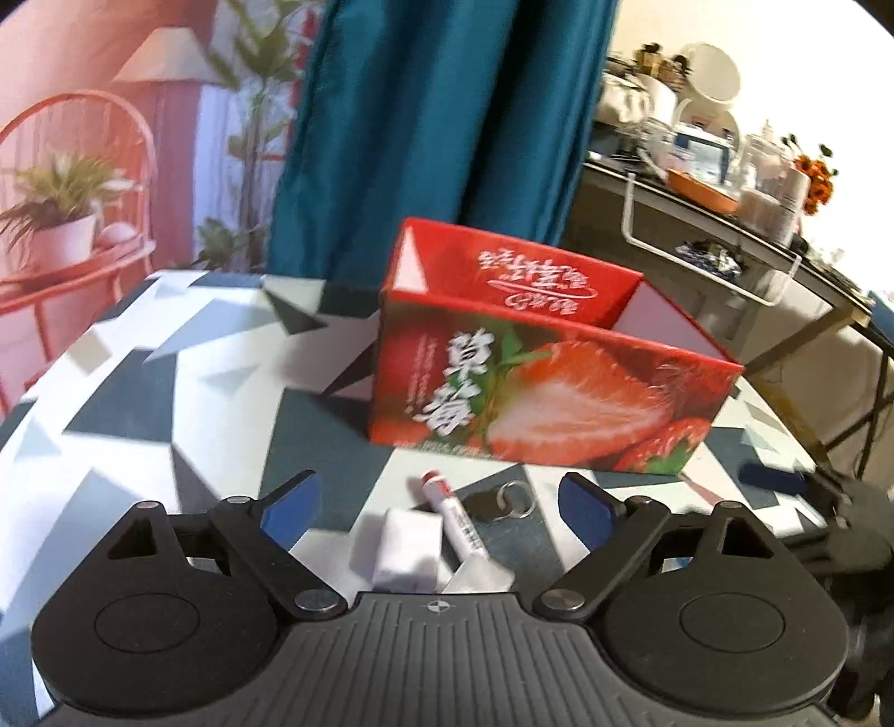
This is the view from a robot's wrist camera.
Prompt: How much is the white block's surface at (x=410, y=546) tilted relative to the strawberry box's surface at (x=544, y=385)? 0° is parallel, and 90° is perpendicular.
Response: 88 degrees.

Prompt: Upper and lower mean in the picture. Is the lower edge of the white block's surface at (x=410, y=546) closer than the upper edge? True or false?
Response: True.

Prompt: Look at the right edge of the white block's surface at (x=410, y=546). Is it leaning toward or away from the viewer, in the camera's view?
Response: Away from the viewer.

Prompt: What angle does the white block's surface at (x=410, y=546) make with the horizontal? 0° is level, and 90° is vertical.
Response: 2 degrees.

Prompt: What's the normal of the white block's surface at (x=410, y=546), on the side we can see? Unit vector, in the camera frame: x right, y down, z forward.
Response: [0.22, -0.82, -0.53]

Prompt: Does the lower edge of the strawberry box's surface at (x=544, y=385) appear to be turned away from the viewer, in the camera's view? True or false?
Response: True.

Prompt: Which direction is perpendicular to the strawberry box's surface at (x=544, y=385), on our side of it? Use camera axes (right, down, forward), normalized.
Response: [0.03, 0.51, -0.86]

